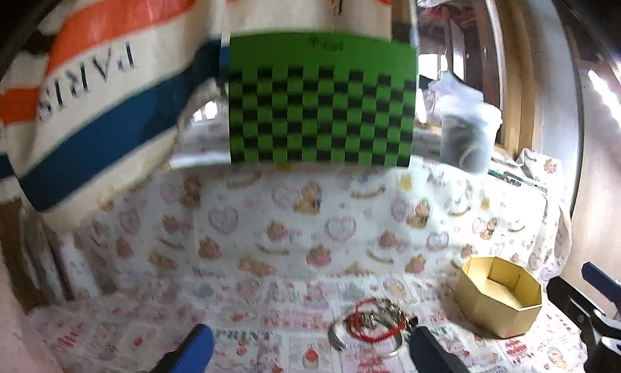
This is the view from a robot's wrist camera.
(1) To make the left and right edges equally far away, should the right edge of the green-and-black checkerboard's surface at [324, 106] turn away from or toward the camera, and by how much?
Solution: turn it 6° toward the camera
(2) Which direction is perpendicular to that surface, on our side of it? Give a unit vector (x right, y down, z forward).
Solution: [0.05, 0.29, -0.96]
